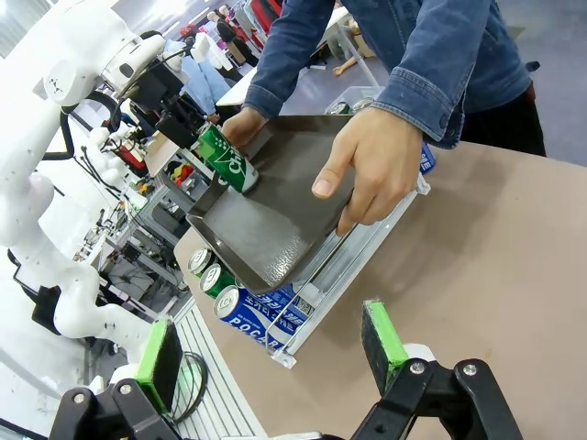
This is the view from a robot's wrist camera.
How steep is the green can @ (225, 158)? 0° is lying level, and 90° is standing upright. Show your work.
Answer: Ends: upper (198, 129); lower (251, 187)
Axis, lower to upper (right, down, forward): (-0.51, -0.57, -0.64)
Up: (-0.60, -0.59, -0.54)
Result: 82°.
